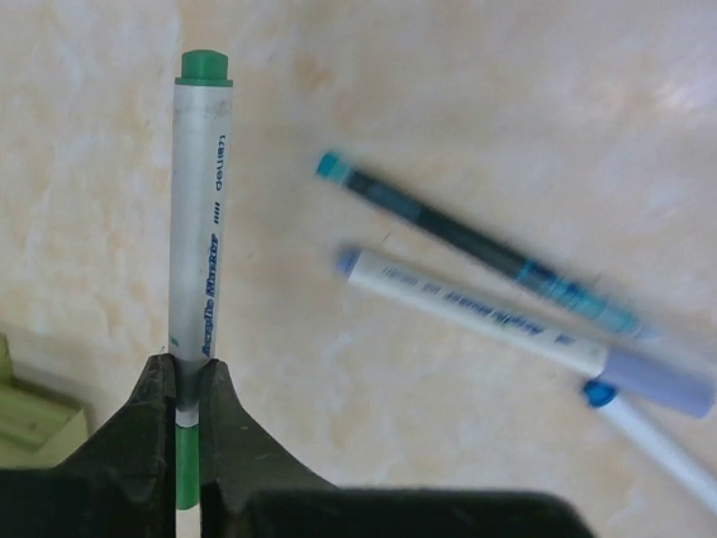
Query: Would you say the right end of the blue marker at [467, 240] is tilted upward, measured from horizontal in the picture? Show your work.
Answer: Ends: right [647, 336]; left [320, 161]
Result: no
